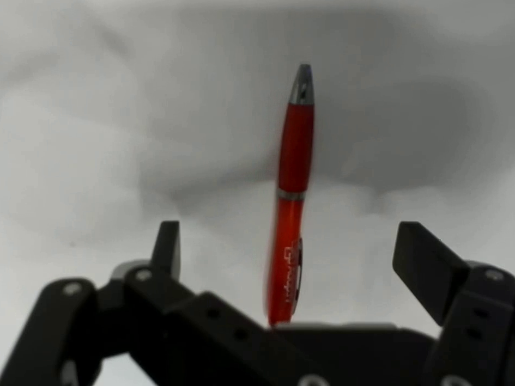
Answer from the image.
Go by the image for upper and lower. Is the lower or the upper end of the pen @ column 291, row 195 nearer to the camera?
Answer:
Upper
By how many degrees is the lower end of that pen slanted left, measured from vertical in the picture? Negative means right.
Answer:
6
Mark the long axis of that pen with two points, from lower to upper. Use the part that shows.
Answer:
column 278, row 326 and column 304, row 64
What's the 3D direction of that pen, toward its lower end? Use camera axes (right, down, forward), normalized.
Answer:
[-0.06, 0.93, 0.36]
